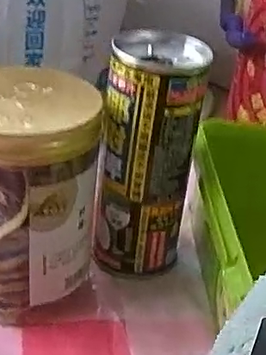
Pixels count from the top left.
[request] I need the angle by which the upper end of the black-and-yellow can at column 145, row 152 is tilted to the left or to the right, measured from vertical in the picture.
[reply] 8 degrees right.
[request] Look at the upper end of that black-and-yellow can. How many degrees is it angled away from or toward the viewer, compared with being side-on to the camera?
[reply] 29 degrees toward.
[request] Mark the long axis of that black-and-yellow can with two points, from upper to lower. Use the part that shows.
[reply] column 164, row 31 and column 131, row 274
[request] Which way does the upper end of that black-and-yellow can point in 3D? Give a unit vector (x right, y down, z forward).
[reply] x=0.10, y=-0.86, z=-0.50
